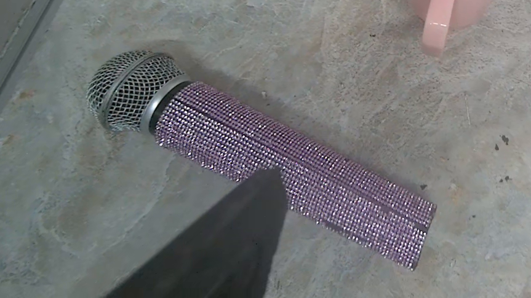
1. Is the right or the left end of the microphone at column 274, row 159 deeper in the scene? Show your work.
Ends: left column 99, row 68; right column 427, row 238
Axis, right to left (right, down, forward): x=-0.83, y=-0.47, z=0.29
Result: the left end
